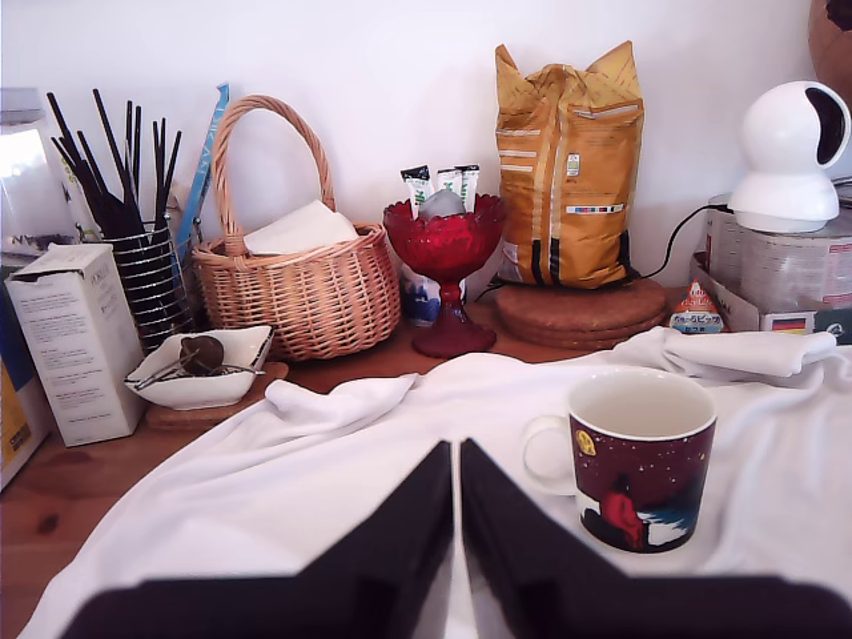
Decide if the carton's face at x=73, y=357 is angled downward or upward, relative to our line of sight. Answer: down
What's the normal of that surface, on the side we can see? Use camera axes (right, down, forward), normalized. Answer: x=0.23, y=0.32, z=-0.92
